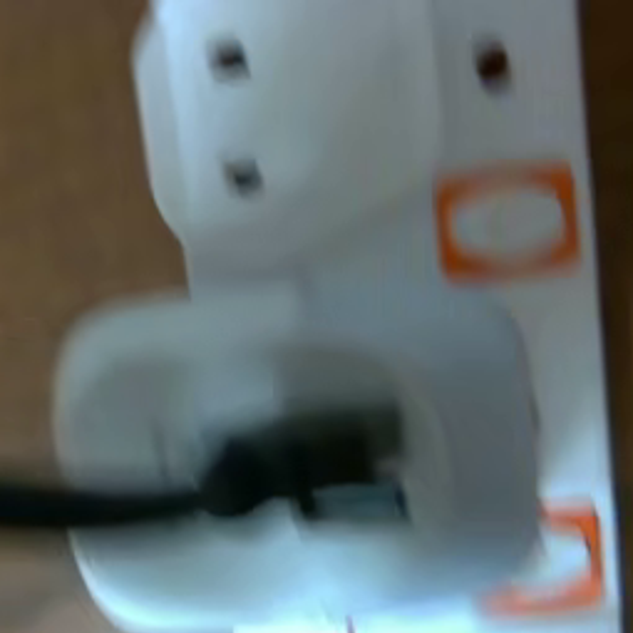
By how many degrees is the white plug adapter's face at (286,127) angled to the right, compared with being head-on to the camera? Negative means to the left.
-14
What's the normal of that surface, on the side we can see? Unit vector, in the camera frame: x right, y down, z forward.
(-0.19, -0.03, -0.98)
